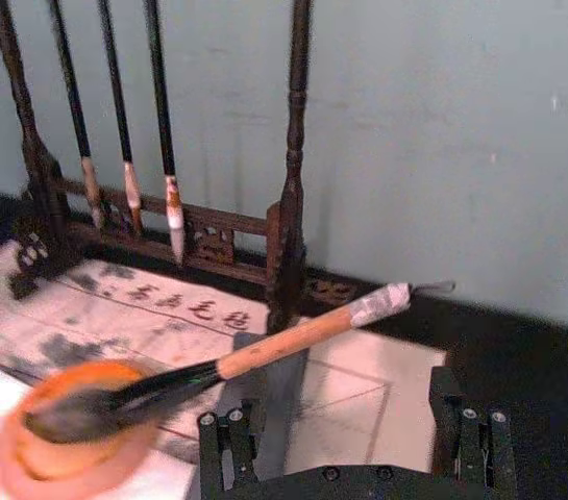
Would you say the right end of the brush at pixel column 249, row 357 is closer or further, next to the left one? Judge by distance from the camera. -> closer
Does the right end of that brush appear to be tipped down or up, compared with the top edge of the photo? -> up
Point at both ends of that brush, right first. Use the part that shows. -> column 421, row 288 and column 29, row 445
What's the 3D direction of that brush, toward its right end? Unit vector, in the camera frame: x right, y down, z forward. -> x=0.89, y=-0.39, z=-0.23
